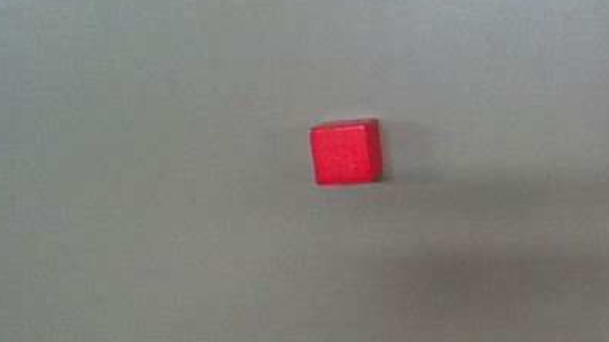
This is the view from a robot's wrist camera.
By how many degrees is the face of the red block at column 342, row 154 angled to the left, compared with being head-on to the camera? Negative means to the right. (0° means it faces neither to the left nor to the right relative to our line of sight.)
16
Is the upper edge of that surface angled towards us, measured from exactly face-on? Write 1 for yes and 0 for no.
1
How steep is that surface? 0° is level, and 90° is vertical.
1°
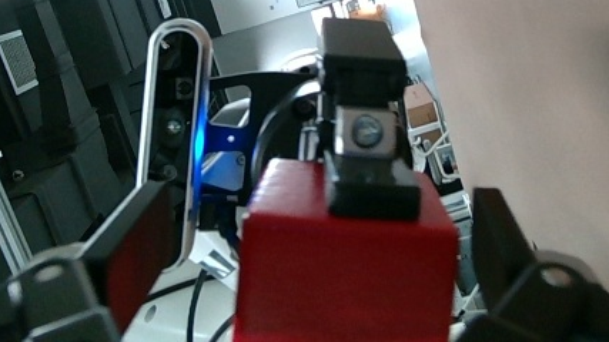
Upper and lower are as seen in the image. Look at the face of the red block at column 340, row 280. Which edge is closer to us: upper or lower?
the upper edge
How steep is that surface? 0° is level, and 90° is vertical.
83°
